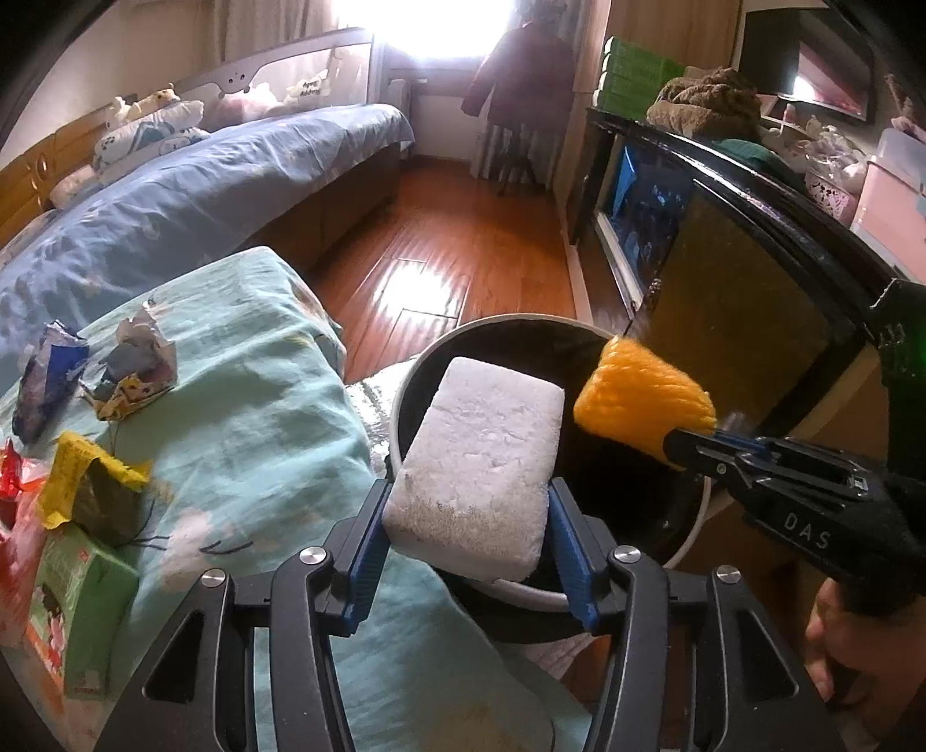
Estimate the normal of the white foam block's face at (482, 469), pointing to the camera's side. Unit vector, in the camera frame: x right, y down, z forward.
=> x=0.09, y=-0.71, z=-0.70
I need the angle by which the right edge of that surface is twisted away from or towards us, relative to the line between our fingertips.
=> 5 deg away.
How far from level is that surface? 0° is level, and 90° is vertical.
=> 3 deg.
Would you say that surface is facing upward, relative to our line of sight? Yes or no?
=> Yes.
